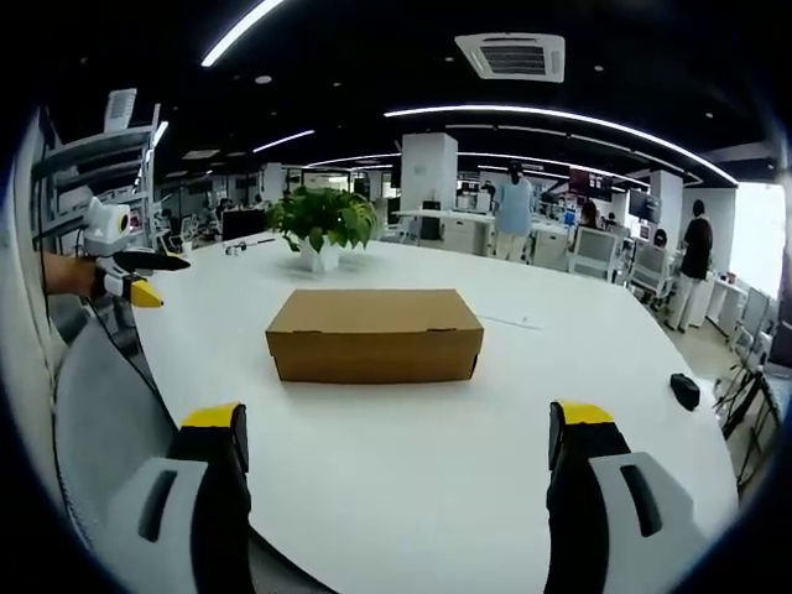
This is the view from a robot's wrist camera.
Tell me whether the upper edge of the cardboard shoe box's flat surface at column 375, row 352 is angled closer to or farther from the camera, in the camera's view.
Closer.
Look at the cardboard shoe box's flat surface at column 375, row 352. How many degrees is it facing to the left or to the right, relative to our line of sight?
0 degrees.
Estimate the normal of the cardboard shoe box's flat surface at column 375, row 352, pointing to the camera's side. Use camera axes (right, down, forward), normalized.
[0.06, 0.43, -0.90]
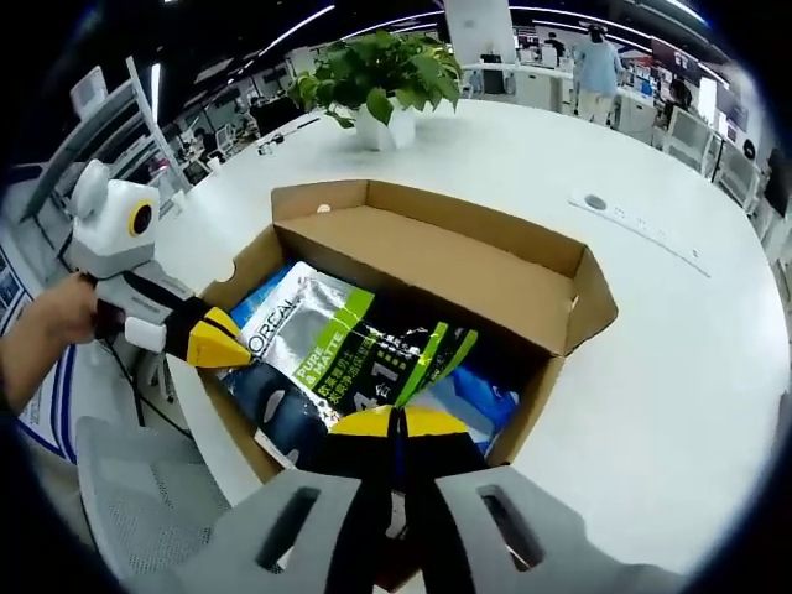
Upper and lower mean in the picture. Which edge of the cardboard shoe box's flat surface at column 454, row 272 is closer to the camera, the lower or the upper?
Lower.
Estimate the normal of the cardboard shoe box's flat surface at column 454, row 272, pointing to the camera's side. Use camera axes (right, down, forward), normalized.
[0.12, -0.85, -0.51]
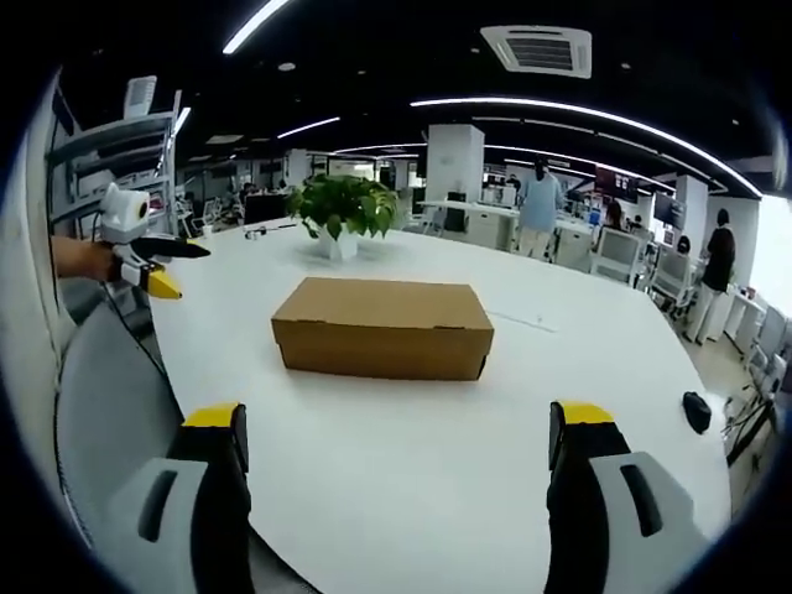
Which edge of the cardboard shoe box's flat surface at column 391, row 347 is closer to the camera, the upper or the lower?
Upper.
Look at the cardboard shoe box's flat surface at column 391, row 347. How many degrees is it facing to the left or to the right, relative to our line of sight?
Left by 4 degrees.
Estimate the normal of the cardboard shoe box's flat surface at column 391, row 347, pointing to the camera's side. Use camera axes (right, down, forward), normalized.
[-0.04, 0.47, -0.88]
